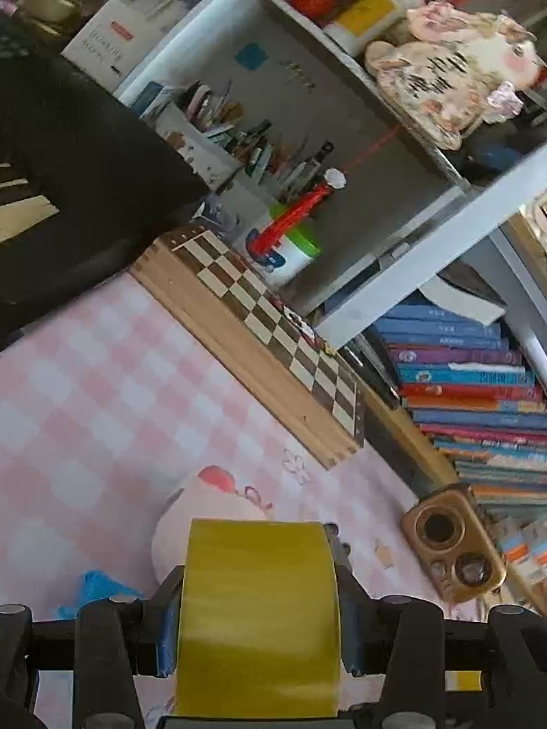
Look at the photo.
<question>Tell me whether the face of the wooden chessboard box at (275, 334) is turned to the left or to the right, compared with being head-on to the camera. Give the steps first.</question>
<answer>Normal (right, down, forward): (0.71, -0.58, -0.39)
Result: Right</answer>
